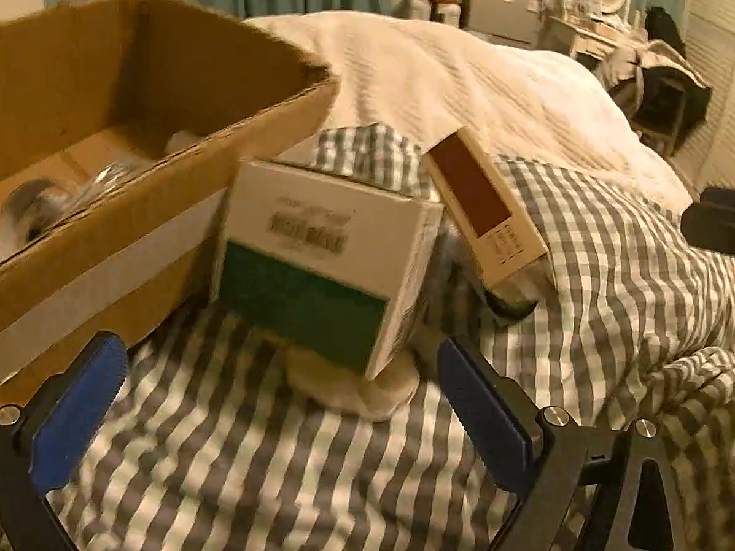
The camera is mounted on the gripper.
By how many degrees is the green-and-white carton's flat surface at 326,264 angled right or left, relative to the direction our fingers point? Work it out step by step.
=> Normal (right, down, forward): x=-0.35, y=0.15, z=-0.92
Fingers: x=-0.22, y=-0.38, z=0.90
Result: left by 35°
